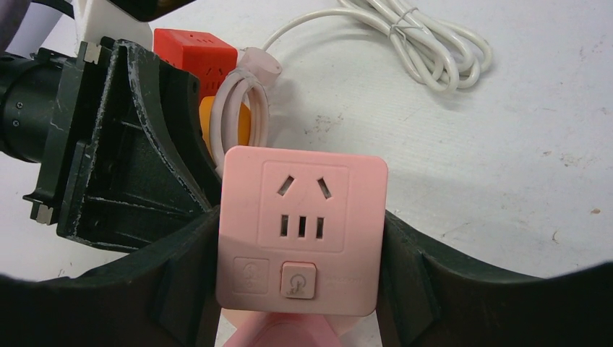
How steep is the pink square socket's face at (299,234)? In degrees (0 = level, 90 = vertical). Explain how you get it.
Normal (right, down, forward): [0.04, -0.04, -1.00]
Up: [-0.34, -0.35, -0.87]
Result: 29 degrees
